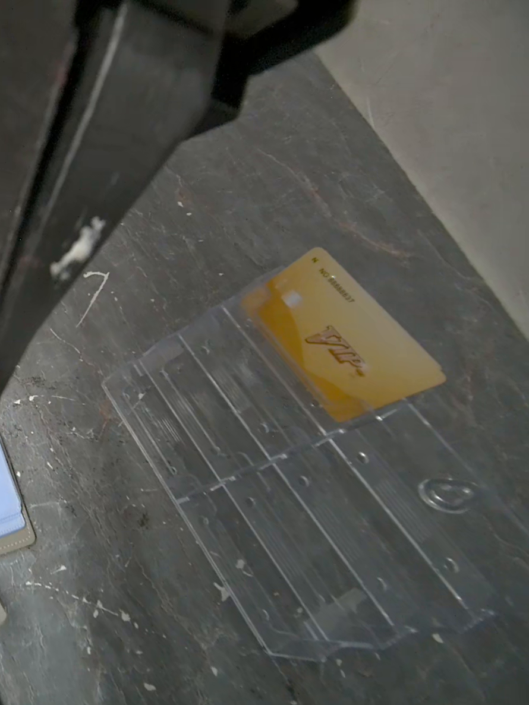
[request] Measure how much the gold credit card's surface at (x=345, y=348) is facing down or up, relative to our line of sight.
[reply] 2 deg up
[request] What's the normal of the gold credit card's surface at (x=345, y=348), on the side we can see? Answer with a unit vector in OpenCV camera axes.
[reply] x=-0.12, y=-0.02, z=-0.99
